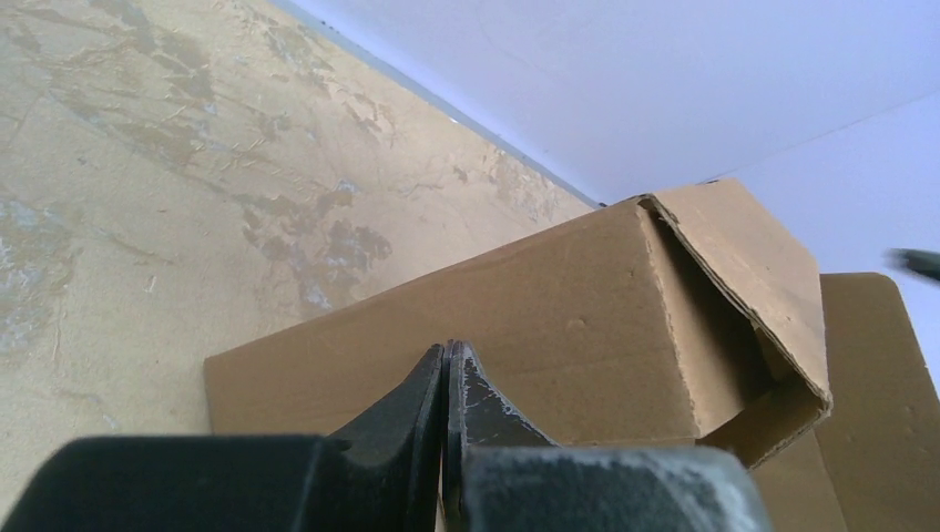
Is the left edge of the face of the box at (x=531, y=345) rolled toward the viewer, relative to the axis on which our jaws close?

No.

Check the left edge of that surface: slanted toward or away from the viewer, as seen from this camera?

Away.

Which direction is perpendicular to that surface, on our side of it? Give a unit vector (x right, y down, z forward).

x=-0.64, y=-0.05, z=-0.77

